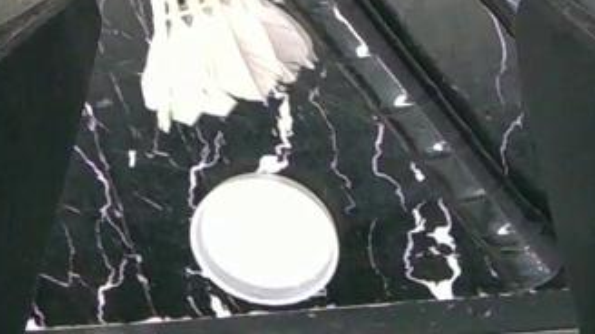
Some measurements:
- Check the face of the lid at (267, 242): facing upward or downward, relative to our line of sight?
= downward
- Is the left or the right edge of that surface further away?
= the left edge
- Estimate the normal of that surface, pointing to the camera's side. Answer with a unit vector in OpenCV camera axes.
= (-0.15, 0.58, -0.80)
